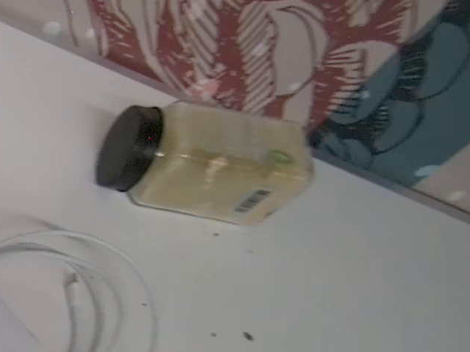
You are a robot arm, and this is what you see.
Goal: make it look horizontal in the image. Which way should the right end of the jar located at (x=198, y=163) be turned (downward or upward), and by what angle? Turn it up by 13°.
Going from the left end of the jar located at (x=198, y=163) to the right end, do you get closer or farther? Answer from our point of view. Farther.
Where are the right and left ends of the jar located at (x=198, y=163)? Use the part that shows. (x=306, y=188) and (x=104, y=141)
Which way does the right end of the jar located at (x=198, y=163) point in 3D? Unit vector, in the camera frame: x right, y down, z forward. x=0.78, y=0.31, z=0.55
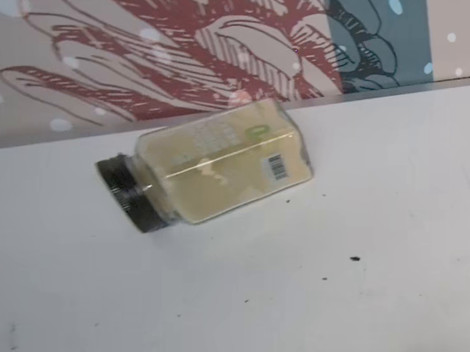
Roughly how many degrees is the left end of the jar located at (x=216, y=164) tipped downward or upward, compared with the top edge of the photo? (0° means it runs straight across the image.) Down by 22°.
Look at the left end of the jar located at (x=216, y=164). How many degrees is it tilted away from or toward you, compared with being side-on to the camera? Toward by 3°.
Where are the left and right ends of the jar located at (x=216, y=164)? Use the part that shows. (x=119, y=204) and (x=299, y=131)
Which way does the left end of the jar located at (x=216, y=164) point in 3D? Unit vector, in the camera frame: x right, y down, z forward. x=-0.88, y=0.46, z=-0.08
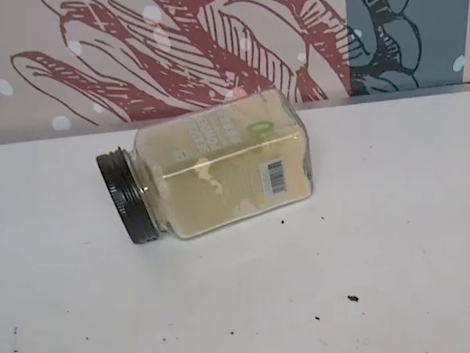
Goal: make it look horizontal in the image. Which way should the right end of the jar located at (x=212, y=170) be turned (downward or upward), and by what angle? Turn it down by 20°.
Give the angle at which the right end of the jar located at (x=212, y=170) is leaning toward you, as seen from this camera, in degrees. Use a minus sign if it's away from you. -7
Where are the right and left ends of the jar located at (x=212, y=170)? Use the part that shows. (x=306, y=136) and (x=114, y=205)
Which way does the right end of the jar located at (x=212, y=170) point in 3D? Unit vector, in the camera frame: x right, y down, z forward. x=0.93, y=-0.34, z=0.15
